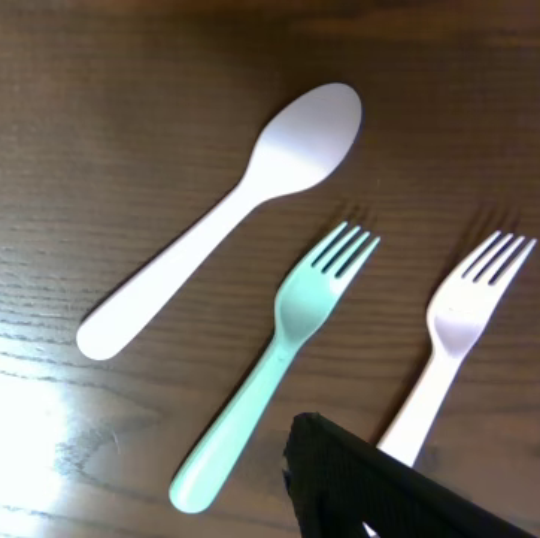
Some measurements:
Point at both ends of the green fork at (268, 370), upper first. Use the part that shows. (353, 224) and (183, 512)
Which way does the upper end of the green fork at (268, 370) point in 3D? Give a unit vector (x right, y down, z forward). [0.45, -0.89, -0.09]
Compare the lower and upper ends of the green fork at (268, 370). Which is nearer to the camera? Upper
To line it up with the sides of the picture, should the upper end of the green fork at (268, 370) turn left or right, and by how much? Turn it 31° left
